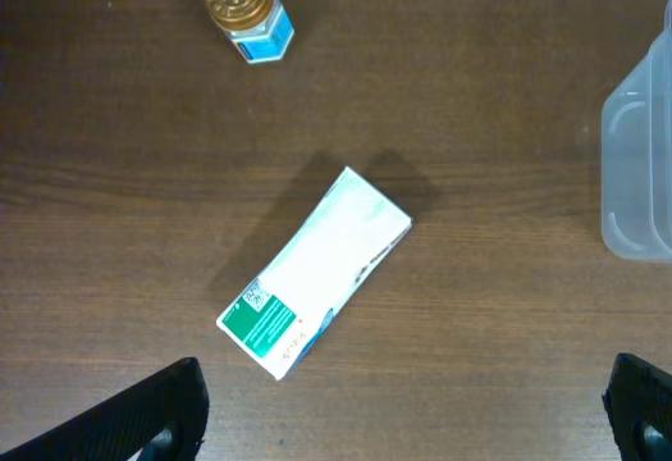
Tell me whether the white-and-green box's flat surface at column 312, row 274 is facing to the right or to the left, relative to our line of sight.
left
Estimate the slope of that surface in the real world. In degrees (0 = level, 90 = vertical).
1°
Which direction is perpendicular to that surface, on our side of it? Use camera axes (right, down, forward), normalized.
[-0.18, -0.16, -0.97]
